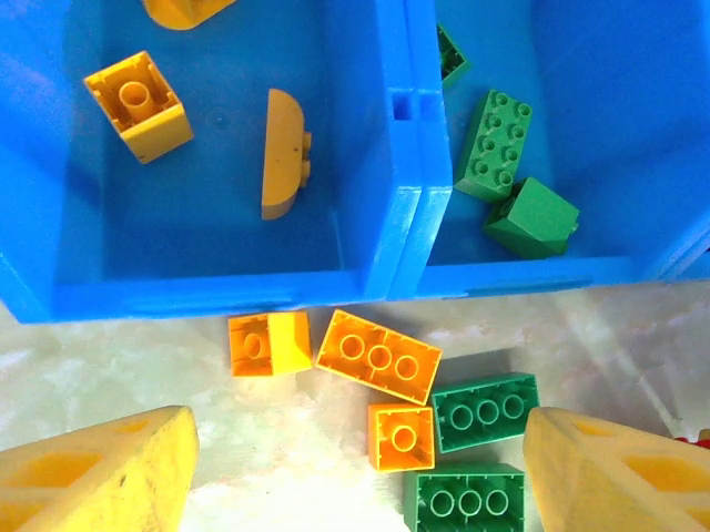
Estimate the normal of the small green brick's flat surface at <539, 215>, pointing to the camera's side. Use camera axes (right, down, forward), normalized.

[0.18, -0.12, -0.98]

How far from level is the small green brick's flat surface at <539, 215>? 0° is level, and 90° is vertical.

2°

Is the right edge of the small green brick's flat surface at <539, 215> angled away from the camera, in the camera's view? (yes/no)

yes

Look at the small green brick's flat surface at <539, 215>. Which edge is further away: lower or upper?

the upper edge

